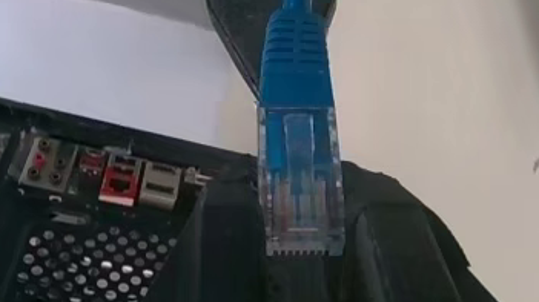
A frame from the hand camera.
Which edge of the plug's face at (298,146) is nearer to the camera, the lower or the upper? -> lower
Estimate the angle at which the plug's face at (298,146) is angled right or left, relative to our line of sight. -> 9 deg right
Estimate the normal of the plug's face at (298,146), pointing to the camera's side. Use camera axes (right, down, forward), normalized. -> x=0.10, y=-0.41, z=-0.91
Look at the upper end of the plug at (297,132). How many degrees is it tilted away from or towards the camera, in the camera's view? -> 27 deg away
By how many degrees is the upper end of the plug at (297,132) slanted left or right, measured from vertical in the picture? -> 4 deg left
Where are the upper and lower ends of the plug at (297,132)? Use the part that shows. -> (289,9) and (305,256)
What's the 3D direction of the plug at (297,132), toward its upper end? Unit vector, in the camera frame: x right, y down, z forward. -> x=-0.04, y=-0.91, z=0.40
